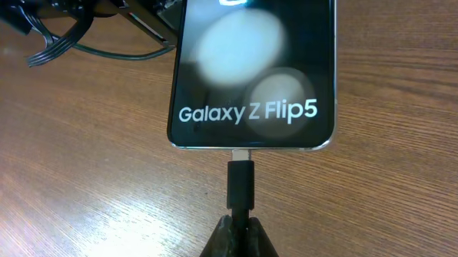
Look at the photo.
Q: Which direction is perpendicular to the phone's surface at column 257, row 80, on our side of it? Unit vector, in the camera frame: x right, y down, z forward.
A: [-0.38, -0.20, -0.90]
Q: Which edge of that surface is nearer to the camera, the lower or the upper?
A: The lower edge
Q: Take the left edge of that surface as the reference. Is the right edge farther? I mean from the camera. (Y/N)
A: N
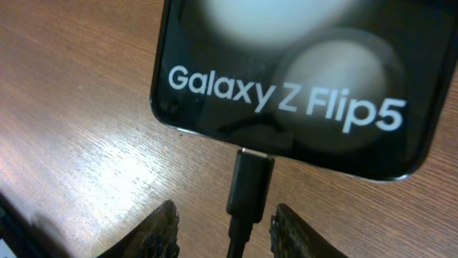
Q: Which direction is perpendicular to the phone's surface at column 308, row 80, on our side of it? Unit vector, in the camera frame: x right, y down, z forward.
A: [-0.32, 0.04, -0.95]
